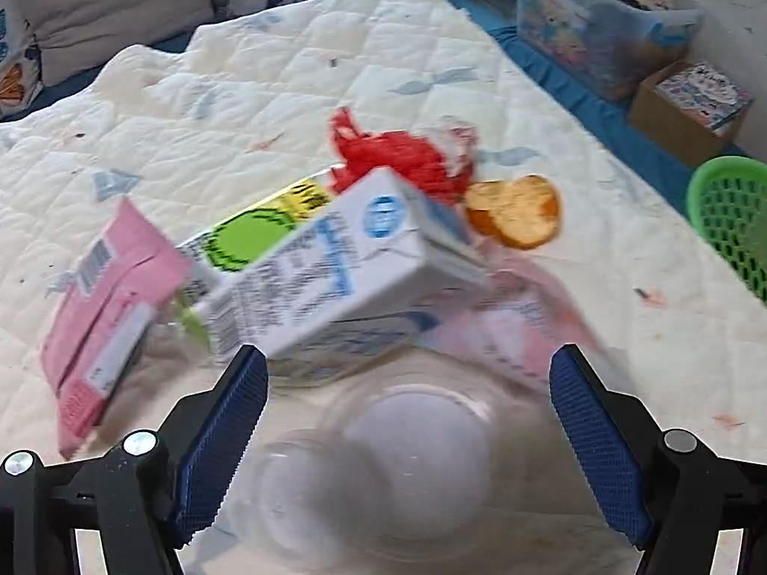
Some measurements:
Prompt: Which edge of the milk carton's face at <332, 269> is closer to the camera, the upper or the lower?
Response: lower

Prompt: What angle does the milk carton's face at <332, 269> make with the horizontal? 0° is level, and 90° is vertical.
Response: 39 deg

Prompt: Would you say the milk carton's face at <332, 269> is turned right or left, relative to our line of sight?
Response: left

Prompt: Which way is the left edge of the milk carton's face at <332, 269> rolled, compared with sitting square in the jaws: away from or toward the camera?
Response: away

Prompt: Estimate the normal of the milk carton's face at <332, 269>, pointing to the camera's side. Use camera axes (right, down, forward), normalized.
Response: (-0.54, -0.13, -0.84)

